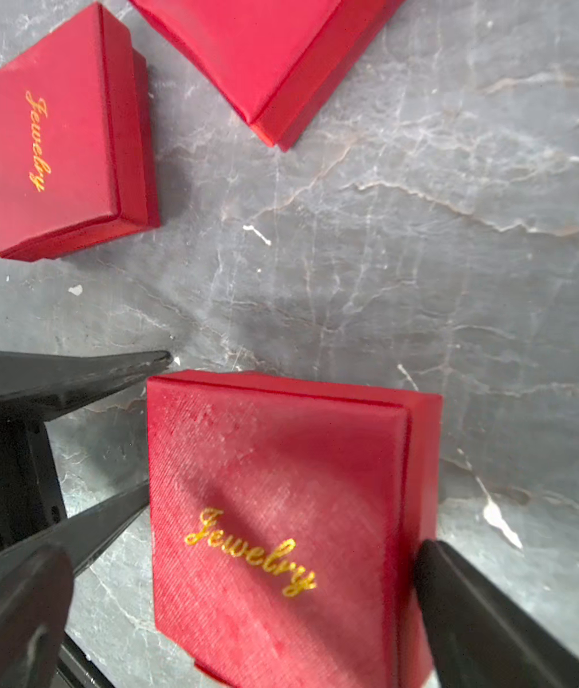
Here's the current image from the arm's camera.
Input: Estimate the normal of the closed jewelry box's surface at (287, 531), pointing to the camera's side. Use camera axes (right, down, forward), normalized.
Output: x=-0.44, y=0.06, z=-0.90
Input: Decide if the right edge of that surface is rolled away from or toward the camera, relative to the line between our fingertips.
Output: Toward
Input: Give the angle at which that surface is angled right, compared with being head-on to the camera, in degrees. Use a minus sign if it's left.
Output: -30
